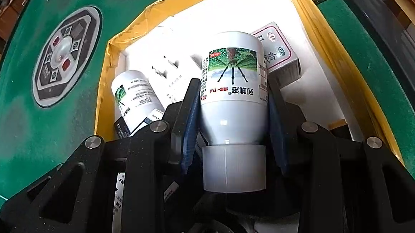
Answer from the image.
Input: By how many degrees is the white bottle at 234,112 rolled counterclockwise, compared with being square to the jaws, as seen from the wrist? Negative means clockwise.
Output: 0
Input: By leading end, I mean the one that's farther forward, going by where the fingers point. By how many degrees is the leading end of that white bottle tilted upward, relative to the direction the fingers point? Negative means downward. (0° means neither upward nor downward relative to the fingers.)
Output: 49
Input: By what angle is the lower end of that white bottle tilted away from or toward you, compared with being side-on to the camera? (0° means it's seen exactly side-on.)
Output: Toward by 7°.
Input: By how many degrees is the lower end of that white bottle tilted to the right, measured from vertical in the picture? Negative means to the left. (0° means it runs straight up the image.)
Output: 0
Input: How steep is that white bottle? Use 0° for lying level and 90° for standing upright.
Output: 9°.
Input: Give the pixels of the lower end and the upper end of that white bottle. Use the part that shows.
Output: 233,192 and 234,31
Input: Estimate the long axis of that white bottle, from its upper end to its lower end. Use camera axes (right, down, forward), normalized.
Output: x=-0.03, y=1.00, z=-0.08
